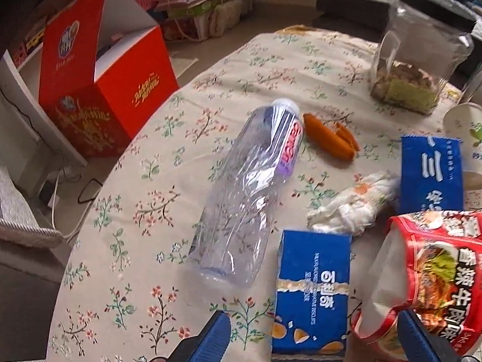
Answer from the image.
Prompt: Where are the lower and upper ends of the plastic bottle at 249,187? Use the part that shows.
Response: 220,280 and 286,98

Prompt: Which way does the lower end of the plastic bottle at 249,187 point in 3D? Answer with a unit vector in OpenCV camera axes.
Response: x=-0.31, y=0.85, z=-0.42

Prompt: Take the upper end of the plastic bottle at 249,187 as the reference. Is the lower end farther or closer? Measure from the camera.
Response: closer

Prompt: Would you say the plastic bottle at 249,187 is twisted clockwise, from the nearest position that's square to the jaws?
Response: yep

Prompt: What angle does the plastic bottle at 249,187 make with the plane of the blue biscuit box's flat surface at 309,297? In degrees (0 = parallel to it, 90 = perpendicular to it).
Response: 2 degrees

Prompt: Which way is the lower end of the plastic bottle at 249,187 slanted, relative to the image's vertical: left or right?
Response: left

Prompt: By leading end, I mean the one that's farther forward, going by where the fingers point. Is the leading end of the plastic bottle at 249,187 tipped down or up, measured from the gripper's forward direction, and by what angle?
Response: 60 degrees up

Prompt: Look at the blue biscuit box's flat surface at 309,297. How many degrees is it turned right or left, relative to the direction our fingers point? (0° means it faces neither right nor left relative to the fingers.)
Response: 5 degrees right

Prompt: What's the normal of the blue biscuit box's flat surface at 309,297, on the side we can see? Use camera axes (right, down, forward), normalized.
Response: x=-0.18, y=-0.52, z=-0.84

